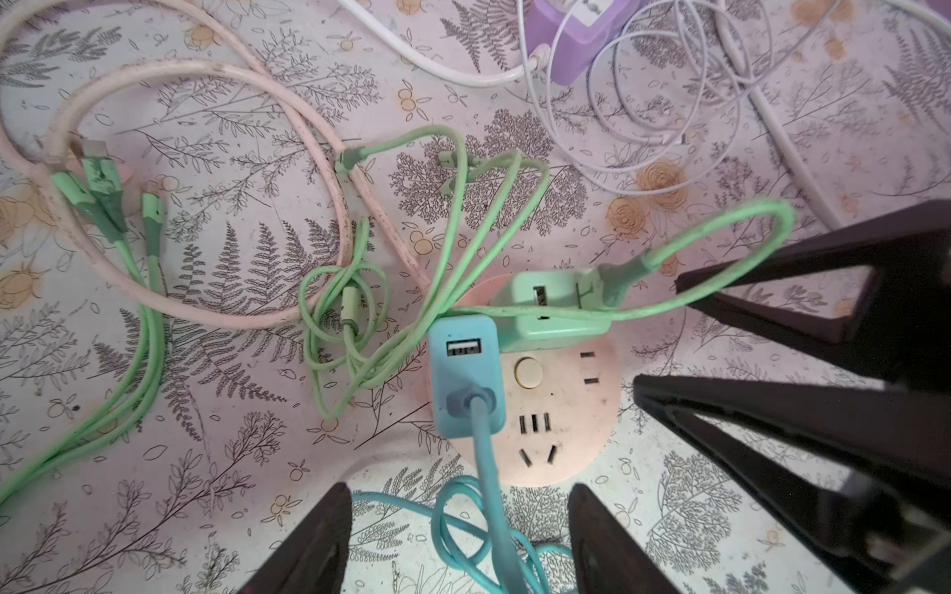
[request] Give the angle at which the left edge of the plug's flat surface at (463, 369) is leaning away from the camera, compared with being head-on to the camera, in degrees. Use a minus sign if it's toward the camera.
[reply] -3
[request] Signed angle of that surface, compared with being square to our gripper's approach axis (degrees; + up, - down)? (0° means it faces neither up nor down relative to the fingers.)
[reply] 42
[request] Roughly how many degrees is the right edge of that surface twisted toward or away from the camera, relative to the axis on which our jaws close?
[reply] away by 3°
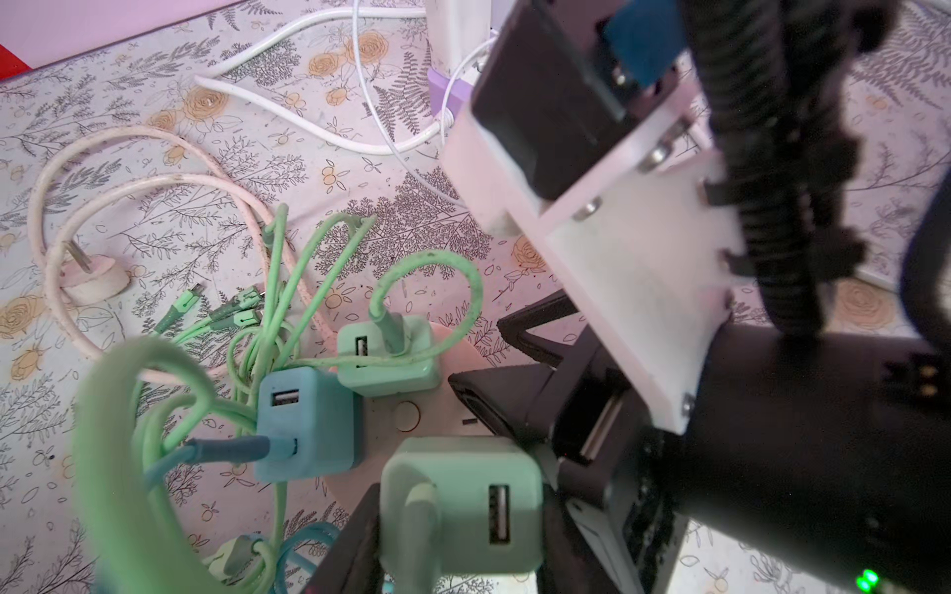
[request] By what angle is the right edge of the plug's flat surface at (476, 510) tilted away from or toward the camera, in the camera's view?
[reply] toward by 1°
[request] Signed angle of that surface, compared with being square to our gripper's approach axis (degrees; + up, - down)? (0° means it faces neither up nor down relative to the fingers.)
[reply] 34
